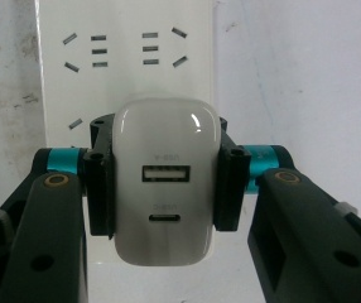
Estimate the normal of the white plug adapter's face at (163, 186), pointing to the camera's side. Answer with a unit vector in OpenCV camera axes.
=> [0.14, 0.23, -0.96]
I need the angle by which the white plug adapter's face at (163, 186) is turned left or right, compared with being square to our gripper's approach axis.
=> Left by 2 degrees
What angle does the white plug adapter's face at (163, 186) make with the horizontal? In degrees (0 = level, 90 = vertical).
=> 5 degrees
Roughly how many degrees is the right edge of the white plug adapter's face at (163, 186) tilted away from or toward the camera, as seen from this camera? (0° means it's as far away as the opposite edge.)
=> Away by 5 degrees
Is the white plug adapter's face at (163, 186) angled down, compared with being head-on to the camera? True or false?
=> True
